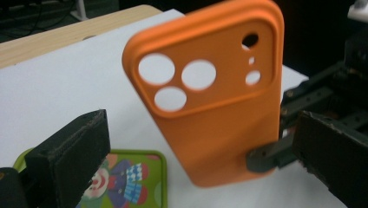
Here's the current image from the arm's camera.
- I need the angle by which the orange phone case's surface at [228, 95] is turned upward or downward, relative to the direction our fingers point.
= 17° down
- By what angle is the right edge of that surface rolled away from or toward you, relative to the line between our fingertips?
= 6° away
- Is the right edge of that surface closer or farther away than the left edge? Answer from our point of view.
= Farther away
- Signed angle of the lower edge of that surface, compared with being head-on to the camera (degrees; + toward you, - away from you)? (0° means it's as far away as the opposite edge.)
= -34
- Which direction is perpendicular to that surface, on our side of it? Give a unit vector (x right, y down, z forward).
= x=0.11, y=0.57, z=-0.81
